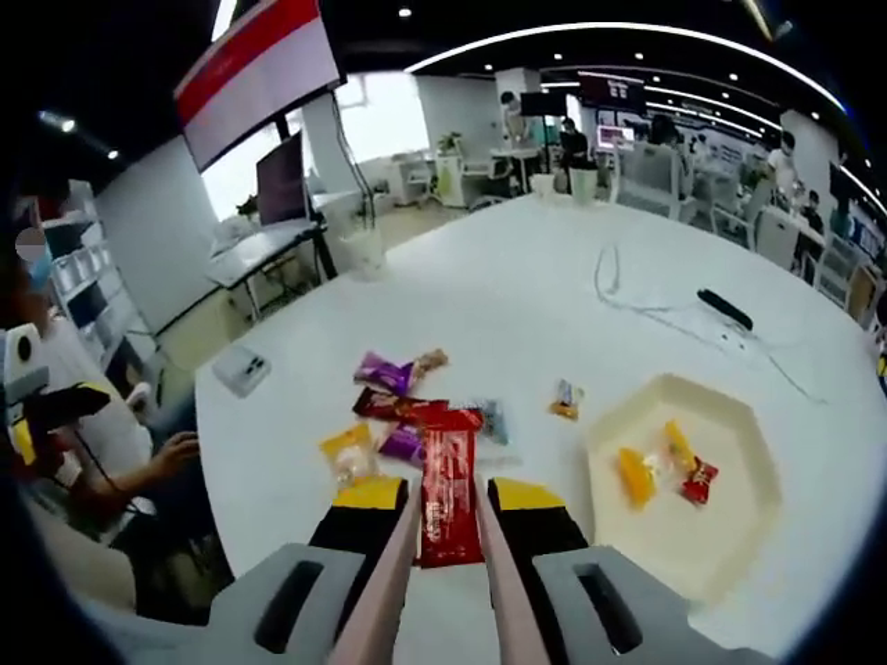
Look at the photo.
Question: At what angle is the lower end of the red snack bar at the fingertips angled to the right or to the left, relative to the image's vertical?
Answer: 1° to the left

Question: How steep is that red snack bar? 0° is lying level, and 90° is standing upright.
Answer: 12°

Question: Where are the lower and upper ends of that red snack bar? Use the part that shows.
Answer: [448, 568] and [450, 430]

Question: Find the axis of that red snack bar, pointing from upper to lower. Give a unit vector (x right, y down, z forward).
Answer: x=-0.02, y=0.77, z=-0.63

